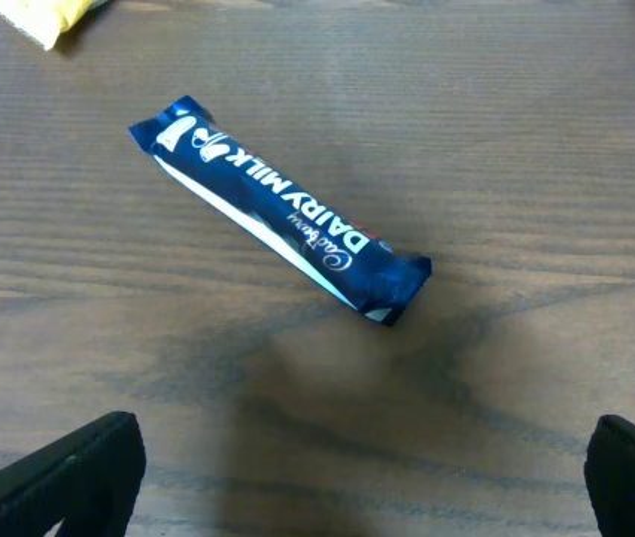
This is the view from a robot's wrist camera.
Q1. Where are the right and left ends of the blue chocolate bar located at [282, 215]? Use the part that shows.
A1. [407, 307] and [141, 111]

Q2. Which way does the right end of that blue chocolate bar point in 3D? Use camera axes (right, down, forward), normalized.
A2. (0.76, 0.57, -0.31)

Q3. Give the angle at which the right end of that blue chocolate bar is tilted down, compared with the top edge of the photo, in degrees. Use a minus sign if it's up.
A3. 36

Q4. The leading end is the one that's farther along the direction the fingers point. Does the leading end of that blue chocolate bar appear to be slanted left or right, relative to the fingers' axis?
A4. left

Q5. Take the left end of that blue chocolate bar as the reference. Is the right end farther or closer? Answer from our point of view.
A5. closer

